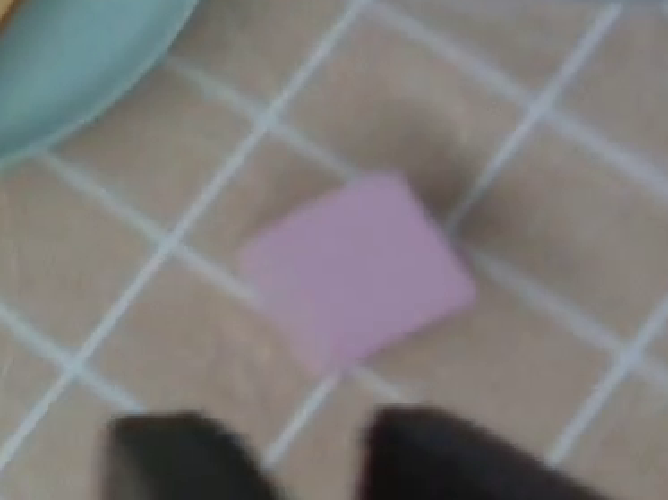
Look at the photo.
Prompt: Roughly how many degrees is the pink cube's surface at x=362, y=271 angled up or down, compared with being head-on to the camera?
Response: Up by 10°

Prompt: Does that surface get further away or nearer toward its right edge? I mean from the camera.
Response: Further away

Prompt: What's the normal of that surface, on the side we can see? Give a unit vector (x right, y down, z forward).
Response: x=0.16, y=-0.18, z=-0.97

